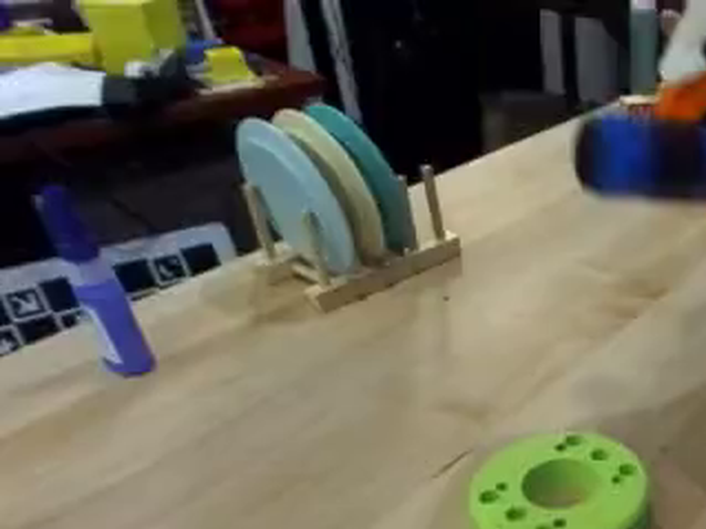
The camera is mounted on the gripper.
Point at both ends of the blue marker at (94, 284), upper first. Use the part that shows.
(45, 187) and (139, 374)
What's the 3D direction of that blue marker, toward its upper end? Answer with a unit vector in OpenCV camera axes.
(-0.23, -0.91, -0.33)
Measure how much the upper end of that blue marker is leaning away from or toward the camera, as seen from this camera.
Toward the camera by 17°
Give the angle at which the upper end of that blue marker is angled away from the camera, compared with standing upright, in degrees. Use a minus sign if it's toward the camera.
5
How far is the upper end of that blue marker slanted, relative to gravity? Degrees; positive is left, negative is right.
2
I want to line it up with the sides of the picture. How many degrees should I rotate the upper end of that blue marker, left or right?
Turn it right by 27°
